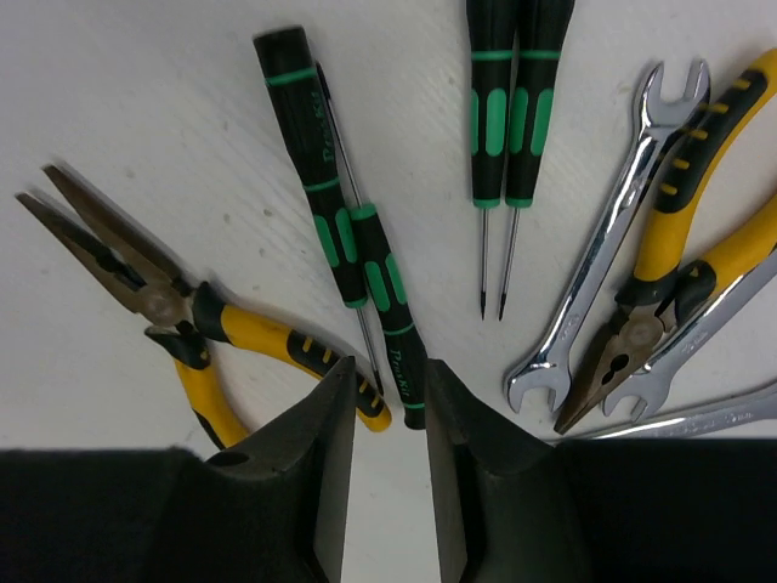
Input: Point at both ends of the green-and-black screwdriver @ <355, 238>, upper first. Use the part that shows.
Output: <266, 33> and <435, 422>
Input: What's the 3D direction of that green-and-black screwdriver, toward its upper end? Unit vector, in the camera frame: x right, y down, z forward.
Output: [-0.36, -0.84, -0.42]
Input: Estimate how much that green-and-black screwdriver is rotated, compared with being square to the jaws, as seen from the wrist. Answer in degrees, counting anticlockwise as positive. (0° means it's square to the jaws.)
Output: 21
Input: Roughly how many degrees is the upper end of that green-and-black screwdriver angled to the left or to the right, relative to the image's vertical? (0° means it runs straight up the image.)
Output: Left by 24 deg.
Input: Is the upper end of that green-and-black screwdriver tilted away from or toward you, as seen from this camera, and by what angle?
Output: Toward by 21 deg.
